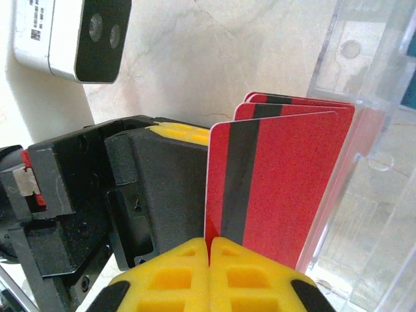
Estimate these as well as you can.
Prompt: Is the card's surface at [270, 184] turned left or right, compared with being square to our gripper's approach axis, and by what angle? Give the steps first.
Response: Normal (right, down, forward): (0.29, 0.40, -0.87)
Fingers: (-0.01, -0.44, 0.90)
Result: 17° right

